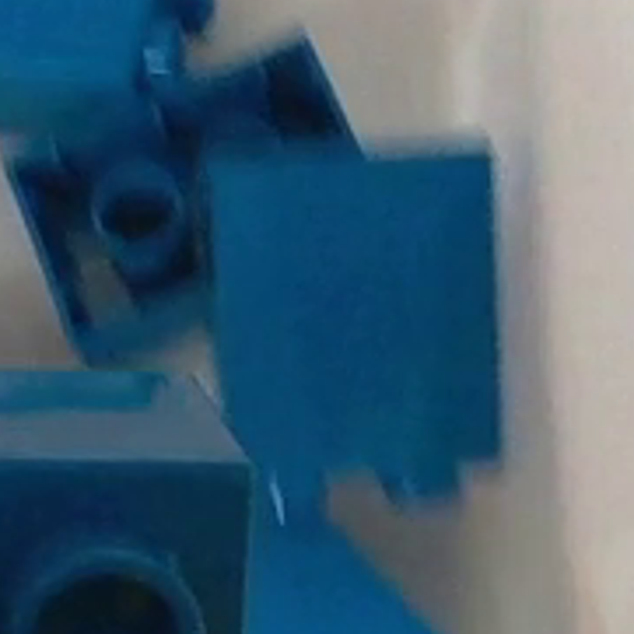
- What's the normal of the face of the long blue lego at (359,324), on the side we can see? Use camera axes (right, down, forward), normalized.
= [0.16, 0.04, -0.99]
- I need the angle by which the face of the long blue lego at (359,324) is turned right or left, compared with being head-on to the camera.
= right by 11 deg
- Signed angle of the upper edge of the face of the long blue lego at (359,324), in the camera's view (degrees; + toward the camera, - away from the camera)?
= 3
